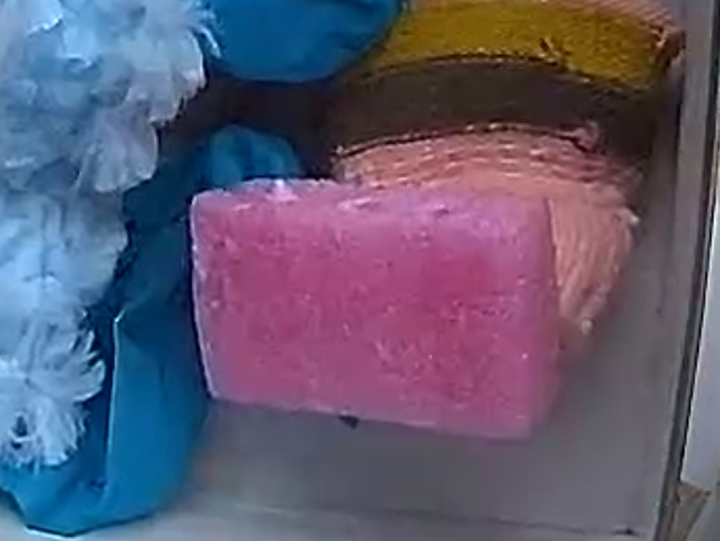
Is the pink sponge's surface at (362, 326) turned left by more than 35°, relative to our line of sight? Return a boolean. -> false
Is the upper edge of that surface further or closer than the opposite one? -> closer
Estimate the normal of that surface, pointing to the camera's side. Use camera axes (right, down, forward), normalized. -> x=-0.42, y=0.30, z=-0.86
